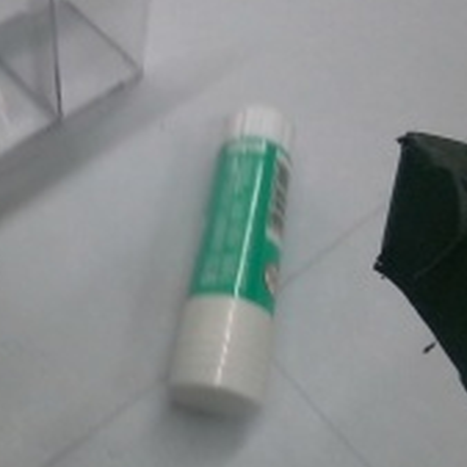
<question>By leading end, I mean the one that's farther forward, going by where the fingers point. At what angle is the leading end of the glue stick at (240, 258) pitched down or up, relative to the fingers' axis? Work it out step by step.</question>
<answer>Ends: upper (267, 107); lower (212, 411)
Axis, lower to upper (right, down, forward): [0.16, -0.84, 0.52]
Fingers: [-0.14, -0.32, 0.94]
Result: up by 41°</answer>
